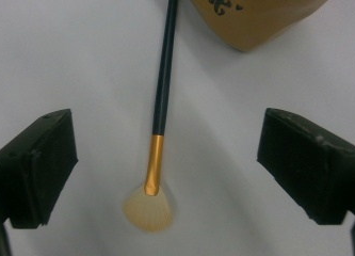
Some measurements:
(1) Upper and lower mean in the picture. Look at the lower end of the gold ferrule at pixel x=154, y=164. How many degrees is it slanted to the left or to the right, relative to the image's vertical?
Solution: 6 degrees left.
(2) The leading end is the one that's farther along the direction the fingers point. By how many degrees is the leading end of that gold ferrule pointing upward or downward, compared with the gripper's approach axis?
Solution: 68 degrees up.
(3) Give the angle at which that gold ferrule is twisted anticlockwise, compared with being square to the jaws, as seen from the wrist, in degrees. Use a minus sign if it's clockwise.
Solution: -7
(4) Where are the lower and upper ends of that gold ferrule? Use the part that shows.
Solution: x=151, y=195 and x=158, y=135
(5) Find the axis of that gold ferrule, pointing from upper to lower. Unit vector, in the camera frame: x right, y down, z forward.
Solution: x=-0.10, y=0.99, z=-0.09
